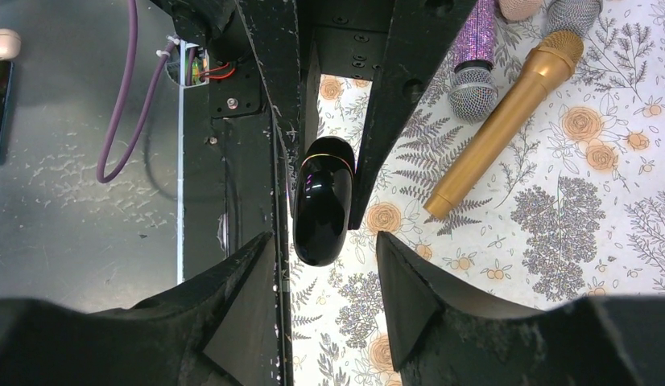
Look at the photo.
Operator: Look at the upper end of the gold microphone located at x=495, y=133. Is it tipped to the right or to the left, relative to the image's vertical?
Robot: right
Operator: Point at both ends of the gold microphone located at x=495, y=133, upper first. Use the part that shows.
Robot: x=575, y=34 and x=431, y=213
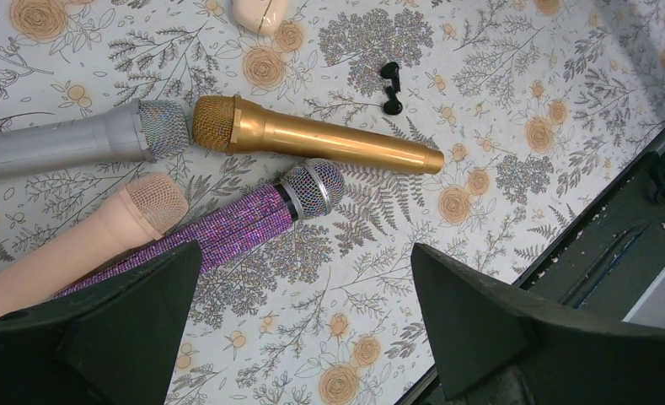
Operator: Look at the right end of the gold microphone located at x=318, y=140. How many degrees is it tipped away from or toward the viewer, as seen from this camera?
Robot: away by 24°
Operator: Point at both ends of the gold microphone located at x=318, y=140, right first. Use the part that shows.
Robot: x=443, y=163 and x=193, y=118
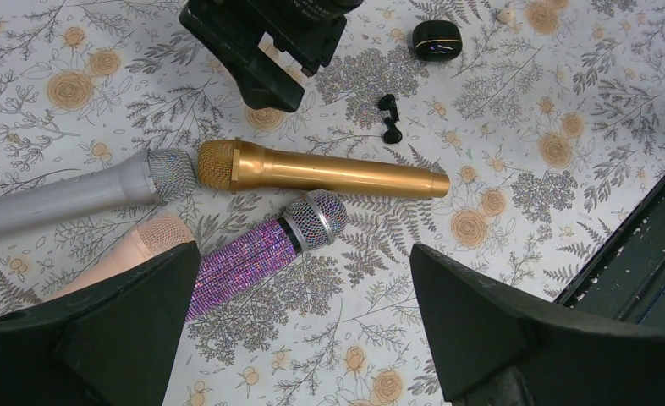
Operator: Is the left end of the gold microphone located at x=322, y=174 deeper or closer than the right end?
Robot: closer
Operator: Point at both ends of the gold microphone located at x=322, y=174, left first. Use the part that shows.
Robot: x=198, y=162 and x=449, y=186
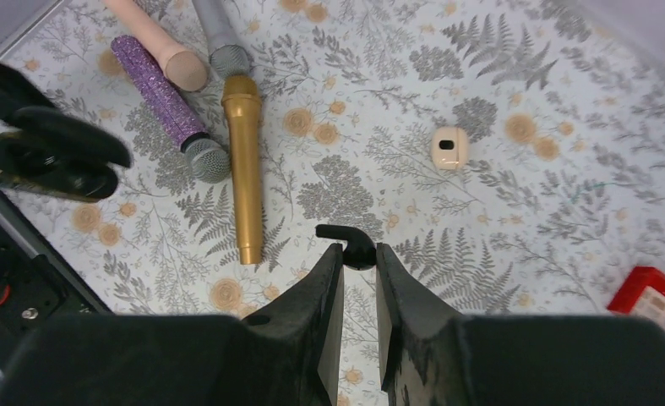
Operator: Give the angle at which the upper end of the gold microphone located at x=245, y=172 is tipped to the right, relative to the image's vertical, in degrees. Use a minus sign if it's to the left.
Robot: -3
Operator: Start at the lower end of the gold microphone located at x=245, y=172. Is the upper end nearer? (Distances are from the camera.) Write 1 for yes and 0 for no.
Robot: 0
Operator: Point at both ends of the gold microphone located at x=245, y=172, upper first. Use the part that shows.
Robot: x=240, y=75 and x=251, y=264
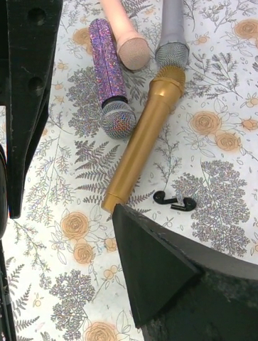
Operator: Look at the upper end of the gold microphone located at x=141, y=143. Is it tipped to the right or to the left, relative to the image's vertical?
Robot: right
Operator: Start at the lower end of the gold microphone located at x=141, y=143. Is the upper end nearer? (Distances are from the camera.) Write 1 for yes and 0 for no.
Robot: 0
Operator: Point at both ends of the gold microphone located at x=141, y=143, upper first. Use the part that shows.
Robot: x=178, y=67 and x=108, y=211
